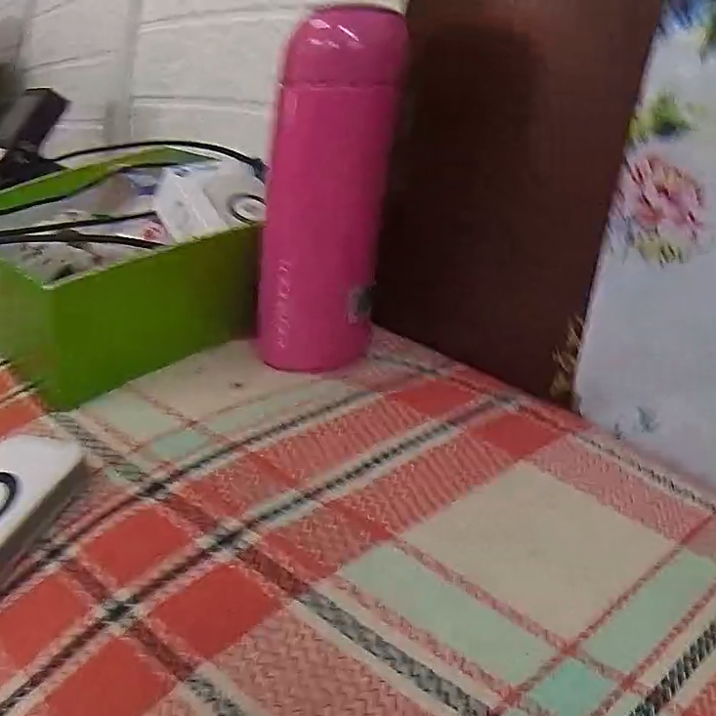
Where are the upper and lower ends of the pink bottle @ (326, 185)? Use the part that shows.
(364, 5) and (306, 371)
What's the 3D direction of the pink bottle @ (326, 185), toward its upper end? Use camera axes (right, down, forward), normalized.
x=0.06, y=-0.93, z=-0.37
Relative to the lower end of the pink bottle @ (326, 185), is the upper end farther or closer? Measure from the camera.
closer
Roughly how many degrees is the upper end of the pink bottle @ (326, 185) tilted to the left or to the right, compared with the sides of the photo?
to the right by 9 degrees
